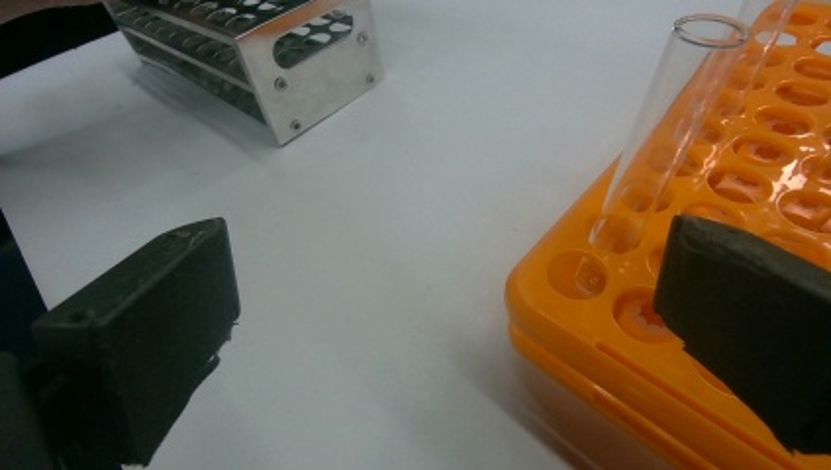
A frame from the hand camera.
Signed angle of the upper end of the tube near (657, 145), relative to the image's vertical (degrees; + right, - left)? 25
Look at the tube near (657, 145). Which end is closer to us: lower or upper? upper
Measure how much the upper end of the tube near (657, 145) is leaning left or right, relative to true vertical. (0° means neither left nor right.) right by 4°
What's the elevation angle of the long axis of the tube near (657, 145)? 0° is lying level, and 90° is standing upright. 86°
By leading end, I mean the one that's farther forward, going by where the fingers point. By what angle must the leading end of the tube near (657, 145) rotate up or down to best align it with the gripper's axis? turn it up by 58°
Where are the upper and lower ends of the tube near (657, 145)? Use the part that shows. (717, 15) and (608, 252)
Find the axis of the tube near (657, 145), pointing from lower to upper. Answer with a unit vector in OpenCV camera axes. [-0.06, -0.64, -0.76]
